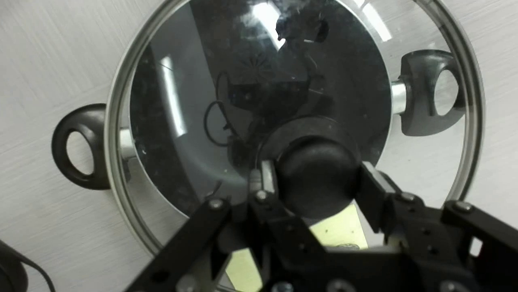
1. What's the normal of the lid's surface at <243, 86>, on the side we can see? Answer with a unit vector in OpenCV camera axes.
(0.06, 0.24, -0.97)
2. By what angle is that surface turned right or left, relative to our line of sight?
right by 1°
